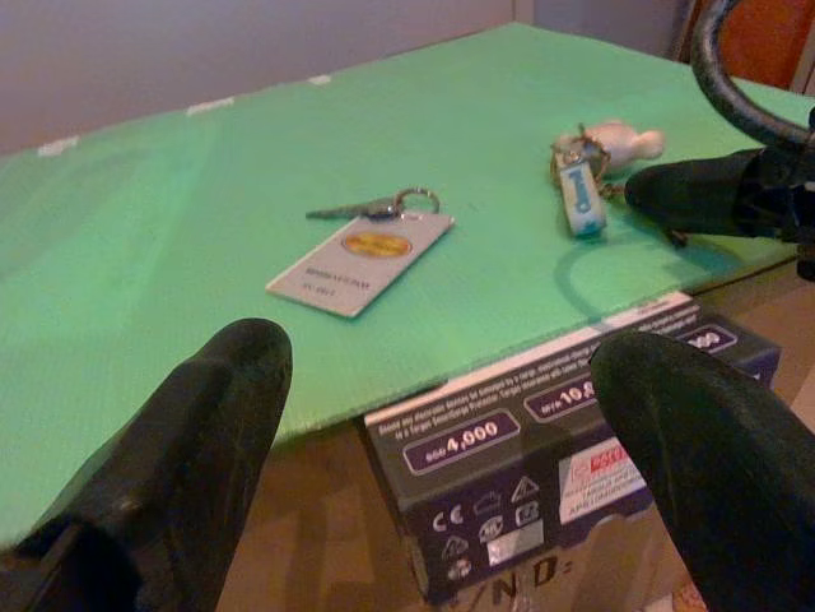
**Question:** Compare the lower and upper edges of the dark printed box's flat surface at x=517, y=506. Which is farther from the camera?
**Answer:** lower

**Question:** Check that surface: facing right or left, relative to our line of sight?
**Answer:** right

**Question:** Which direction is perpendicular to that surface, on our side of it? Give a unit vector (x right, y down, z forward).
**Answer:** x=0.31, y=0.39, z=-0.86

